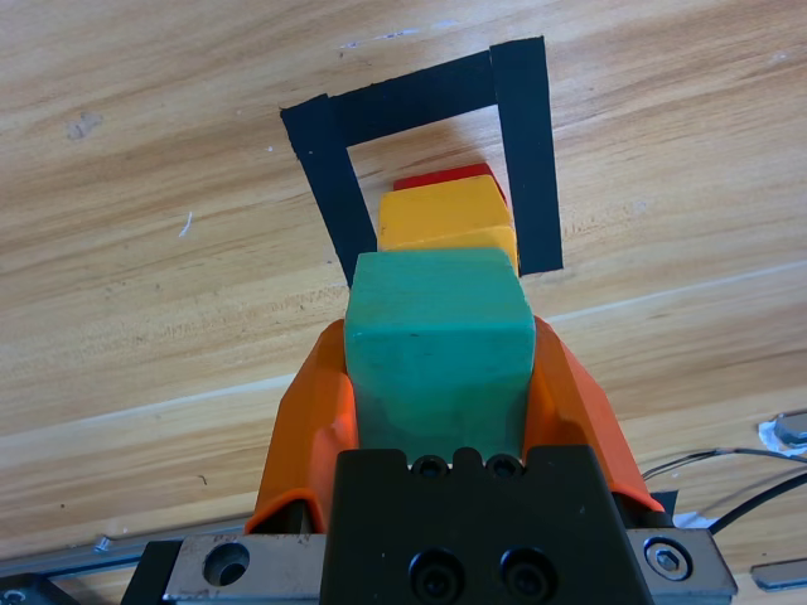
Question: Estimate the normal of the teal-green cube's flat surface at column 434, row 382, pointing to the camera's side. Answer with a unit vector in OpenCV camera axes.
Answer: [-0.02, 0.50, -0.87]

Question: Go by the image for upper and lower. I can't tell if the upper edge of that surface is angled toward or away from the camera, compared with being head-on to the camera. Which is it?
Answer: Toward the camera.

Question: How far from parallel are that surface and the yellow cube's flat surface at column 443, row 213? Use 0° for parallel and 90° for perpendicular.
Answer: 86°.

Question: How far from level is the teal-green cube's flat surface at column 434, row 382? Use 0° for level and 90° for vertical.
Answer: 5°.

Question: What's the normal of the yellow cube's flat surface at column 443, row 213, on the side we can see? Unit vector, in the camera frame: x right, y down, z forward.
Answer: [-0.19, -0.81, -0.55]

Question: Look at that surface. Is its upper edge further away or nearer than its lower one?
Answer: Further away.

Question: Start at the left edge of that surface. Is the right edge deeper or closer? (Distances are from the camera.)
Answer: Closer.

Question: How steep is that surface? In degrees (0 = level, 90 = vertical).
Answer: 89°.

